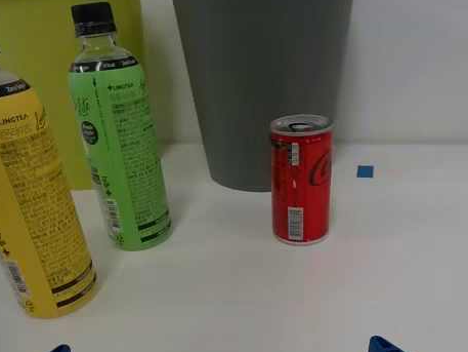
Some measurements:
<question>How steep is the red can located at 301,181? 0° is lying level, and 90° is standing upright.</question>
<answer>88°</answer>
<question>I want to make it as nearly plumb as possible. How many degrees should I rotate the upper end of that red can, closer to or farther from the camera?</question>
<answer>turn it 2° closer to the camera</answer>
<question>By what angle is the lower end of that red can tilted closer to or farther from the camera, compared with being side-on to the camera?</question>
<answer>23° farther</answer>
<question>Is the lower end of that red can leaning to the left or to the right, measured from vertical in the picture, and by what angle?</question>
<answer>0°</answer>
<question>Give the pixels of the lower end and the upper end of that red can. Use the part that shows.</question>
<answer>300,244 and 301,115</answer>
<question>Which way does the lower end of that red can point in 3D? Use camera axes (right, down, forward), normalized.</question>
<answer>x=0.08, y=0.93, z=0.36</answer>
